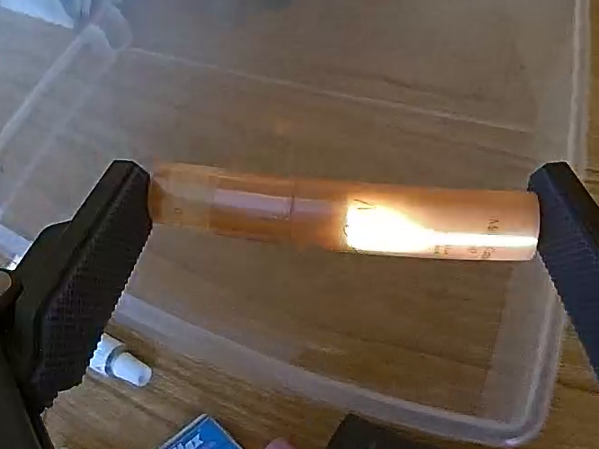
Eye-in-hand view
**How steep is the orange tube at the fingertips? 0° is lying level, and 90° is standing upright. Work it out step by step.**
Ends: right (538, 228); left (149, 191)
Axis, left to right (right, down, forward): x=0.99, y=0.11, z=-0.12
Up: x=-0.16, y=-0.45, z=-0.88
Result: 6 degrees.

